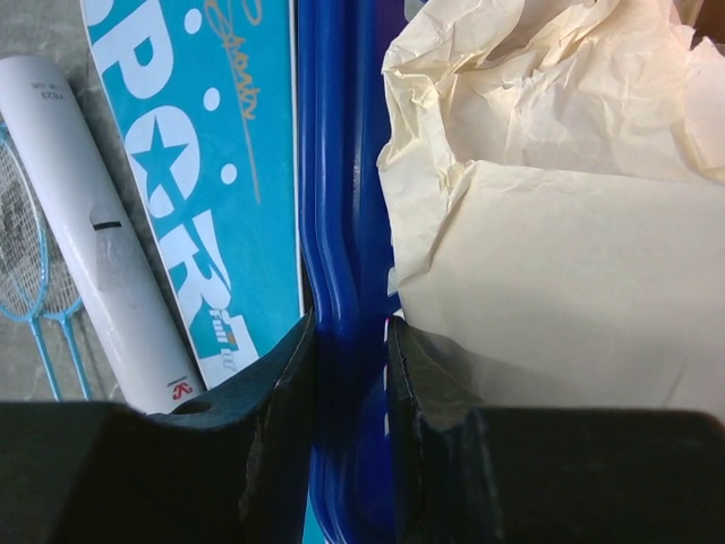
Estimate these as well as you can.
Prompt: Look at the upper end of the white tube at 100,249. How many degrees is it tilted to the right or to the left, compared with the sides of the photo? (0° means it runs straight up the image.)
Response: Left by 24°

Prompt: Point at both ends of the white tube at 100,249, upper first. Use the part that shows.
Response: 12,57 and 172,409

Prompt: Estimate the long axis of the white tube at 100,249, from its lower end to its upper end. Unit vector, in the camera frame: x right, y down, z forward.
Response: (-0.43, -0.90, 0.04)

